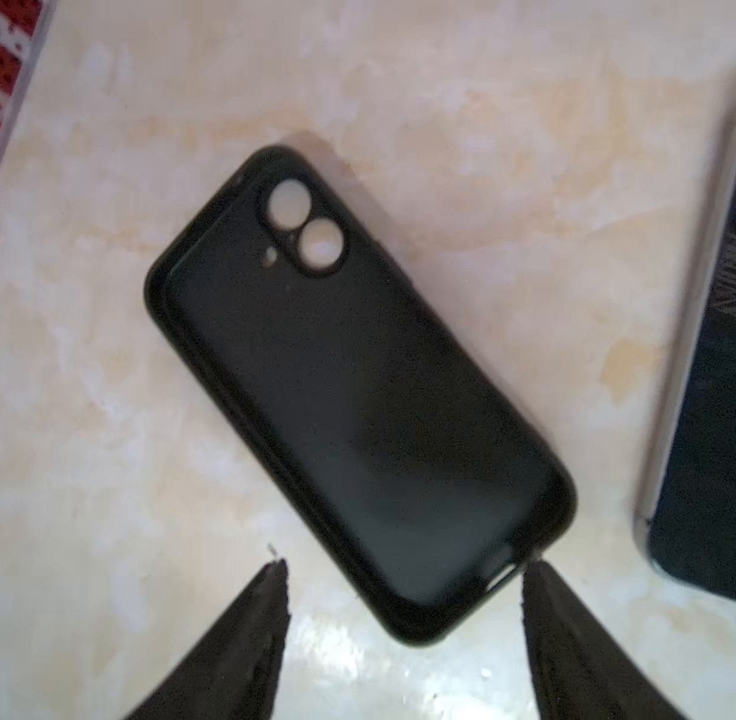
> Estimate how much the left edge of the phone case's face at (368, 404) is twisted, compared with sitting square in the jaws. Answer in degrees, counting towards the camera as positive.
-5
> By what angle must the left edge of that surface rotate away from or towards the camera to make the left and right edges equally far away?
Turn it 9° towards the camera.
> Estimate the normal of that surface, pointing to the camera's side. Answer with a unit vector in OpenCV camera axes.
x=-0.16, y=-0.03, z=-0.99
